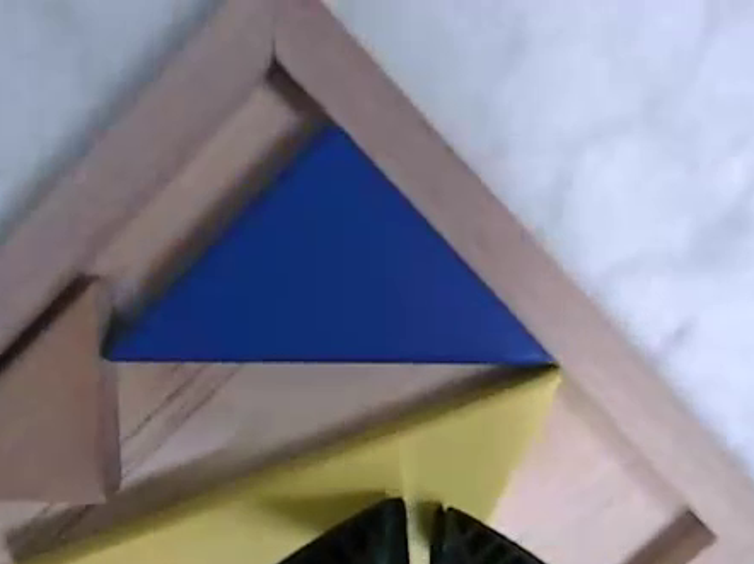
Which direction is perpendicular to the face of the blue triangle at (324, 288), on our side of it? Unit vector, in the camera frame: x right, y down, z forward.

x=0.00, y=0.15, z=-0.99

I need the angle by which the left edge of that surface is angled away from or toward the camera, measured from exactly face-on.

away by 4 degrees

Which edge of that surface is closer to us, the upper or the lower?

upper

